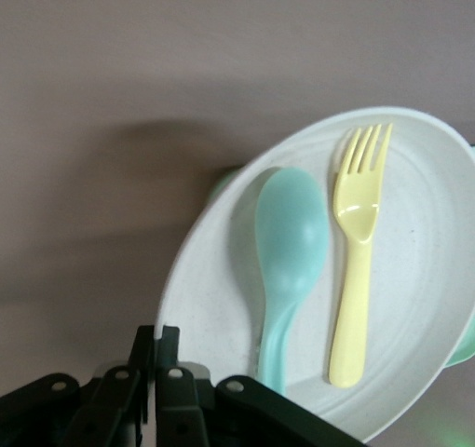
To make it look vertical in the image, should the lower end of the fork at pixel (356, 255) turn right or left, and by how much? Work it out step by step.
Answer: Ends: lower (349, 389); upper (362, 125)
Result: Turn it right by 3°.
